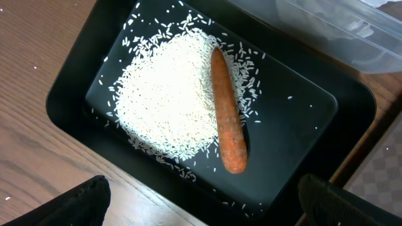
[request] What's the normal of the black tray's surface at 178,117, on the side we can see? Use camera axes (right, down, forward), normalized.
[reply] [-0.09, 0.08, -0.99]
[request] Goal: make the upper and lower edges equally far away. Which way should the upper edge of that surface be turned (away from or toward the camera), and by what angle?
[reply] Turn it away from the camera by 6 deg.
